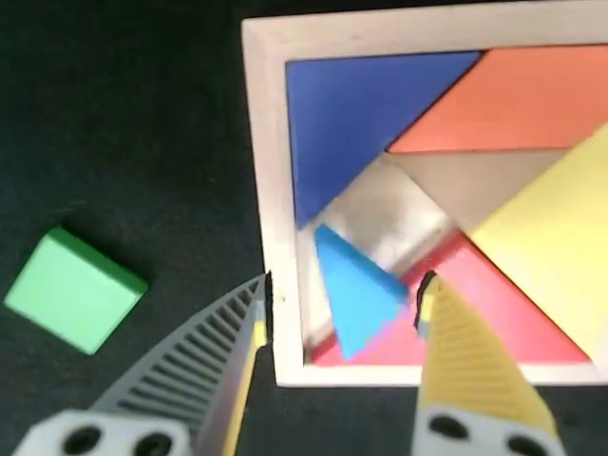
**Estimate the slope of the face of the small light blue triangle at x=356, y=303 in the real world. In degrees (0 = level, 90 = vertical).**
8°

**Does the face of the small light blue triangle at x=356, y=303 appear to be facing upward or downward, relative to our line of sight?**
down

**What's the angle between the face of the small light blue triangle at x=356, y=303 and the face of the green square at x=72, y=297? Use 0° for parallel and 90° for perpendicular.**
9°

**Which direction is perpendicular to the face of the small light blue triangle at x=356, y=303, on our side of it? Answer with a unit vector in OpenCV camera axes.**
[-0.18, 0.40, -0.90]

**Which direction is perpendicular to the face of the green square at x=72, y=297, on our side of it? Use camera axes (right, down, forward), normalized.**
[-0.03, 0.45, -0.89]

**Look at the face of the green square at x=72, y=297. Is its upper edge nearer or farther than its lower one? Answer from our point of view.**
nearer

